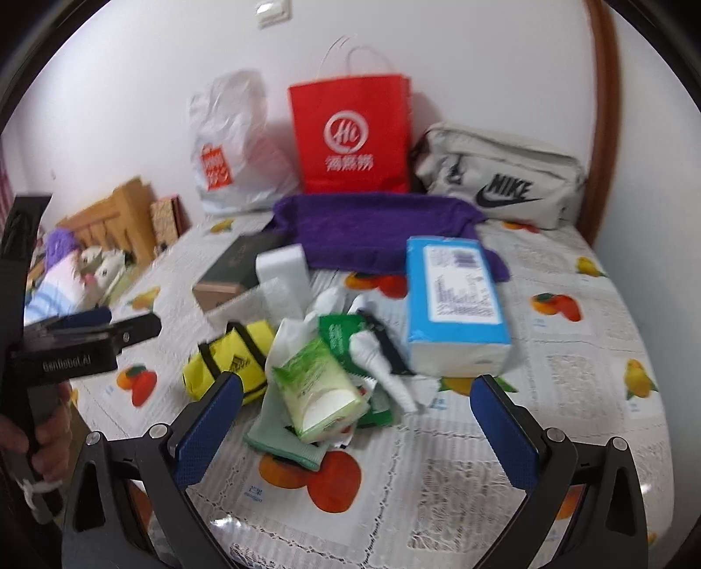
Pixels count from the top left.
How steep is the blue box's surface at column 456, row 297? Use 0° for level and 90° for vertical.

2 degrees.

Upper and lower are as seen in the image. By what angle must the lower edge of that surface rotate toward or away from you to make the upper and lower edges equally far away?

Turn it away from me by 47 degrees.

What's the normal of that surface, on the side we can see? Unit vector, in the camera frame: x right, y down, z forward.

[-0.09, -0.75, -0.66]

